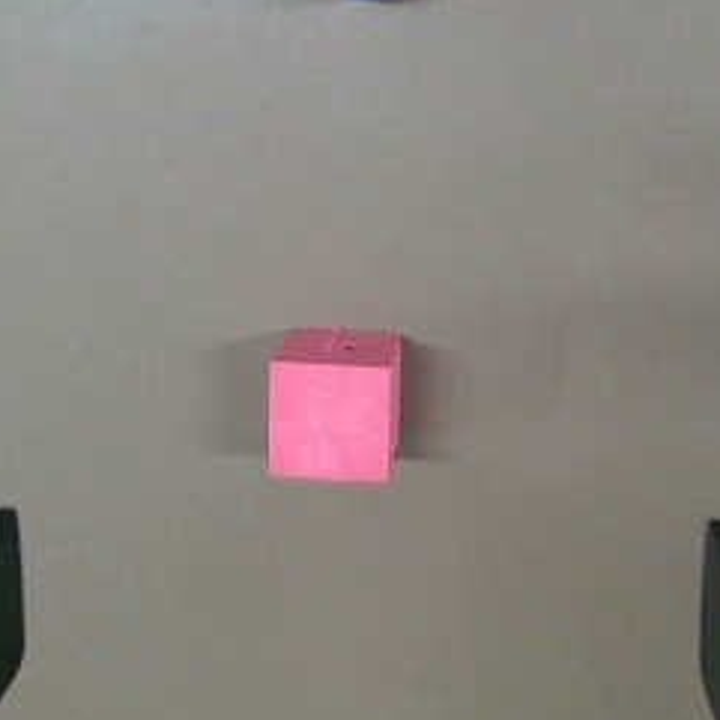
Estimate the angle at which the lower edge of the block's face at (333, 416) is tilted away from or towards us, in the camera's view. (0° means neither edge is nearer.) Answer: away by 20°
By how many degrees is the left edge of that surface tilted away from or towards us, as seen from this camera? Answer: away by 7°
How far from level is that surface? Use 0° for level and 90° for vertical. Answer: 1°
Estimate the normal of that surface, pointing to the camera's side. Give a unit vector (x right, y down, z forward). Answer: (-0.09, 0.29, -0.95)
